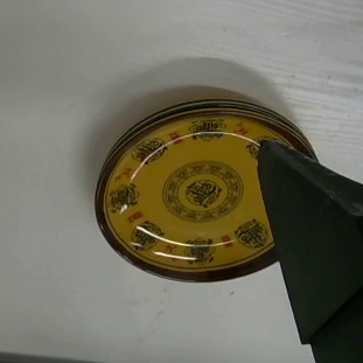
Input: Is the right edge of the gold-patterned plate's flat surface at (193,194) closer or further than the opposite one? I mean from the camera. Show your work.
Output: Normal (right, down, forward): [0.10, 0.64, -0.76]
Result: further
